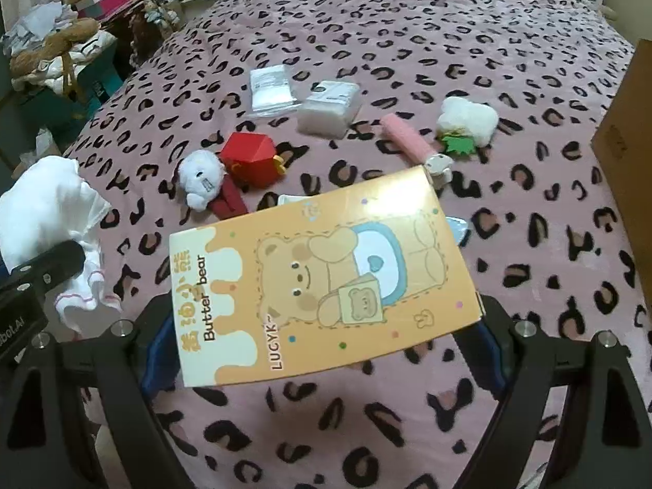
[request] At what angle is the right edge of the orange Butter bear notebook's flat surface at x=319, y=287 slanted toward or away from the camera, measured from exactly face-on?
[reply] 7° toward.
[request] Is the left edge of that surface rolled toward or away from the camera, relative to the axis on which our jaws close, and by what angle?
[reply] 6° away.
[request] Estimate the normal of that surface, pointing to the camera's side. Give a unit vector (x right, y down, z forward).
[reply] [-0.10, -0.26, -0.96]
